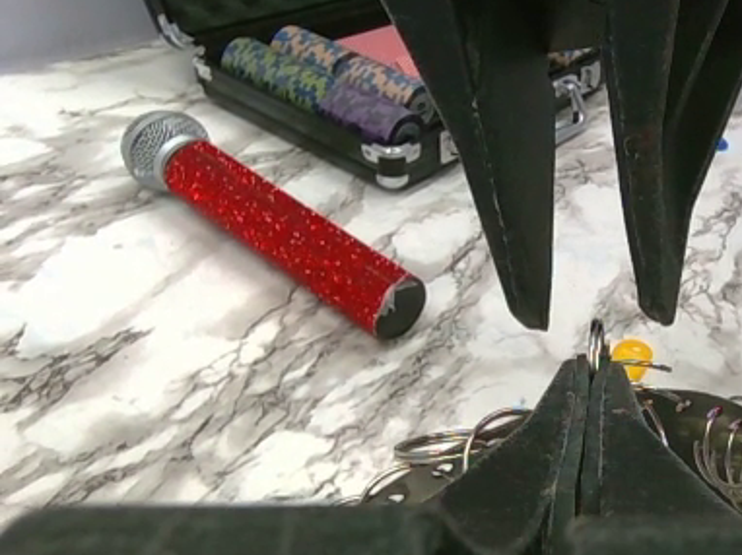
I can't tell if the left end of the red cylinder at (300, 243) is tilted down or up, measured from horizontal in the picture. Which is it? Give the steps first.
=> Ends: left (173, 153); right (413, 322)
Result: Up
